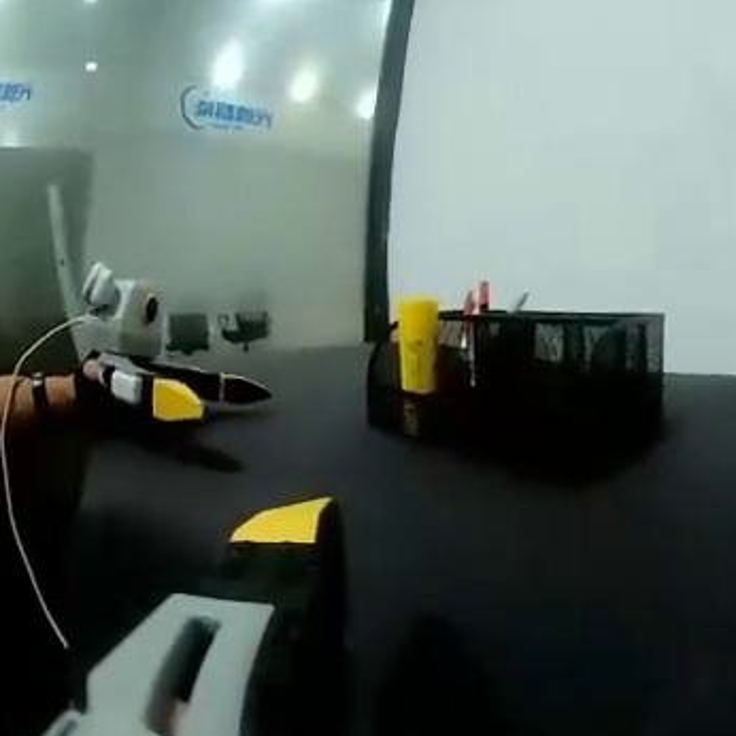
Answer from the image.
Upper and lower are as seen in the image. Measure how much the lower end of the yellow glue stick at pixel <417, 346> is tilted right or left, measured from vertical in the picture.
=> 1 degree left
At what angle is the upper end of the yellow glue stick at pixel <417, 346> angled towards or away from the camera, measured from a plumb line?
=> 4 degrees away
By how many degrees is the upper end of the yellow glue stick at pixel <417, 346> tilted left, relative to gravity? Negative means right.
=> -2
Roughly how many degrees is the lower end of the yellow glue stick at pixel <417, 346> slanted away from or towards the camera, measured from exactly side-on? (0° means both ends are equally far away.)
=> 2 degrees away
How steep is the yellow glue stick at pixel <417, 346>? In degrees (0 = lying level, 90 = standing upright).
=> 85 degrees
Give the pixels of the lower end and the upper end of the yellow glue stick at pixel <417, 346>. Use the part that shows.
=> <417, 394> and <418, 298>
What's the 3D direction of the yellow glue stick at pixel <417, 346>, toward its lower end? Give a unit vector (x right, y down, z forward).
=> (-0.01, 1.00, 0.08)
